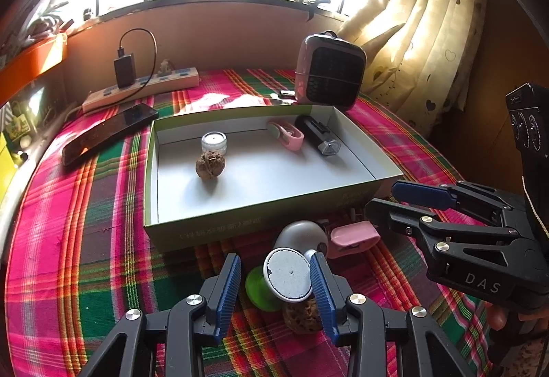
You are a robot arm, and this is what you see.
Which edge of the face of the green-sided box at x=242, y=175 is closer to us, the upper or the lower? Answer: The lower edge
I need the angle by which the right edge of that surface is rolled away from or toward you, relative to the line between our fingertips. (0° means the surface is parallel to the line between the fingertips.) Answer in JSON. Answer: {"direction": "away", "degrees": 8}
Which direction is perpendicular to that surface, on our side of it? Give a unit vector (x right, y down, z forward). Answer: x=0.15, y=-0.68, z=-0.72
